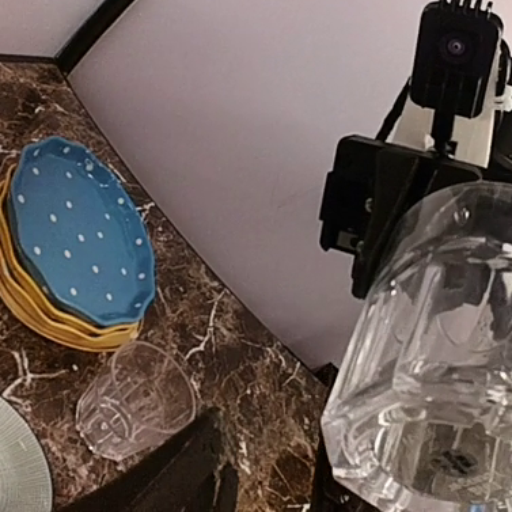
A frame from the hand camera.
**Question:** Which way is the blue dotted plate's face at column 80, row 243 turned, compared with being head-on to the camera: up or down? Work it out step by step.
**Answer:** Normal (right, down, forward): x=0.83, y=-0.44, z=-0.34
Result: Up

